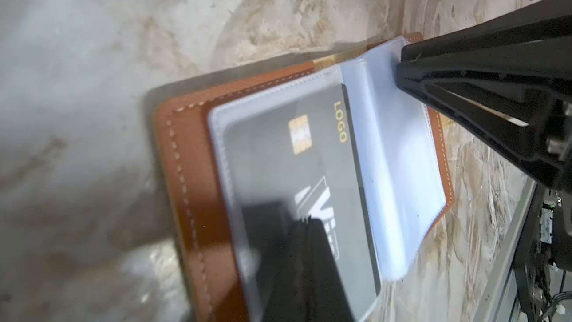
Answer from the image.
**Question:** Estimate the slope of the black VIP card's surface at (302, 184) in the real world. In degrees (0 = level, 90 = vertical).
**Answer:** 1°

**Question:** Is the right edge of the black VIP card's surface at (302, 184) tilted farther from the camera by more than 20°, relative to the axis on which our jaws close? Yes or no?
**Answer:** yes

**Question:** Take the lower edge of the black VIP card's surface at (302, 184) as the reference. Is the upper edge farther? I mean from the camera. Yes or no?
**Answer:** no

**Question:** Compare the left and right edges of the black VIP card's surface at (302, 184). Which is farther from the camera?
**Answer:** right

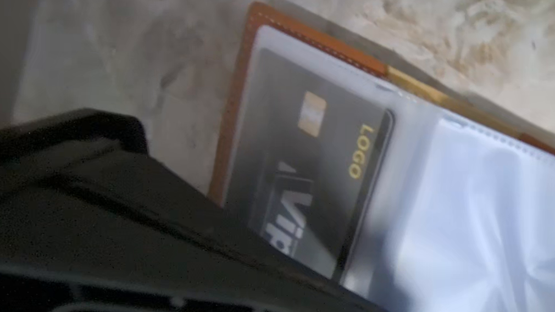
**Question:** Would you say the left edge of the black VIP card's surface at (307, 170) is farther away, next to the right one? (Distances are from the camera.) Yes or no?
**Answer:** yes

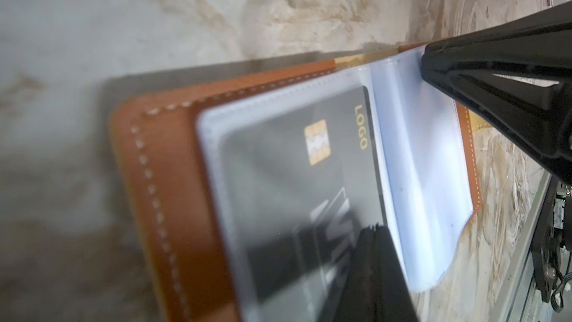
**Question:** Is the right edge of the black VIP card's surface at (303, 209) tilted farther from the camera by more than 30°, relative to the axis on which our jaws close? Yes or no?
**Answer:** yes

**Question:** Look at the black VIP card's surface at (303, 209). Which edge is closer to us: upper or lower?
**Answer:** upper

